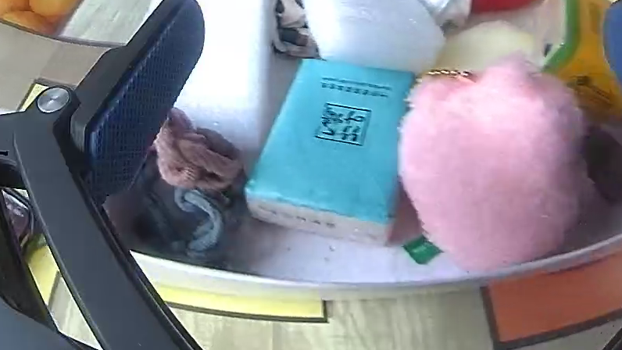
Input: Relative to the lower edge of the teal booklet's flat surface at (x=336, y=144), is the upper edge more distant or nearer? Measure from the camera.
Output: More distant
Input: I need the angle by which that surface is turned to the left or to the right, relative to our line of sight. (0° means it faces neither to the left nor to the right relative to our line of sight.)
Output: Left by 7 degrees
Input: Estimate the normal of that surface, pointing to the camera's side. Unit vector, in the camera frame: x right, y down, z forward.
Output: x=-0.13, y=-0.51, z=-0.85
